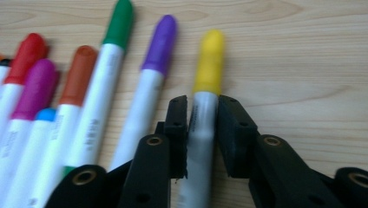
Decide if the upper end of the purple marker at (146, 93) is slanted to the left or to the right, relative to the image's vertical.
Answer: to the right
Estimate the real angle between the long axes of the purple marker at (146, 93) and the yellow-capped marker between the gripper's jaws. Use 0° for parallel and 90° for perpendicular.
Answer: 6°
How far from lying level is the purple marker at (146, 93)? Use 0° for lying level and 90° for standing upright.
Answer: 2°
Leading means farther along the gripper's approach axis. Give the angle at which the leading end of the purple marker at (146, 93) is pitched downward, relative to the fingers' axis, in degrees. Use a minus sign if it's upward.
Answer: -56
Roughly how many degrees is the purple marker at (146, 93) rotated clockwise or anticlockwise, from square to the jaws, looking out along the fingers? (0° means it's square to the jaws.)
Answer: clockwise by 17°
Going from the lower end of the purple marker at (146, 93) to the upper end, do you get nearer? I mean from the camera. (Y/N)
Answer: N
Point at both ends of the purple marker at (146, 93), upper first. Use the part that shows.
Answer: (172, 16) and (120, 171)
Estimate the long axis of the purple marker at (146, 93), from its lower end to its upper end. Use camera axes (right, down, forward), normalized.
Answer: (0.25, -0.93, 0.27)
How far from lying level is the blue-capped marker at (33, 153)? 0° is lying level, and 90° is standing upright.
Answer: 1°
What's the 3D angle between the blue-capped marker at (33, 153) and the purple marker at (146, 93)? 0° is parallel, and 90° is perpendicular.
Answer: 14°
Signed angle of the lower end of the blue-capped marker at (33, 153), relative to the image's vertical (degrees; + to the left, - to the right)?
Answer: 18
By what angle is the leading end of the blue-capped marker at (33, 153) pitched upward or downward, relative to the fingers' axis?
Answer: upward by 50°
